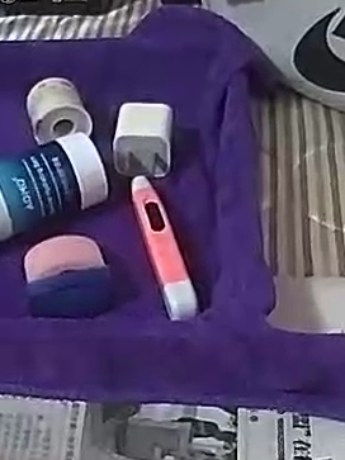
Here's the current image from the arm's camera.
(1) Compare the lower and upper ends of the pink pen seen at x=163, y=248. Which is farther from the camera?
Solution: upper
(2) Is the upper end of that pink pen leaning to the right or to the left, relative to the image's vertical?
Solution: left
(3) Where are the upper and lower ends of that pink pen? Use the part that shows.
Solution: x=137, y=178 and x=188, y=319
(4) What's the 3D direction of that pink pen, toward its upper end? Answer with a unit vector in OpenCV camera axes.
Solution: x=-0.25, y=-0.67, z=0.70
